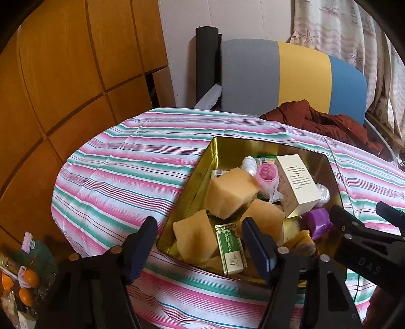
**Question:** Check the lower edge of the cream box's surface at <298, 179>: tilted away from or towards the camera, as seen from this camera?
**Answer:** towards

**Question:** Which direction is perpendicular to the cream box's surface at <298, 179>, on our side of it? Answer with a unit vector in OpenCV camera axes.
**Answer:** x=-0.08, y=-0.66, z=-0.75

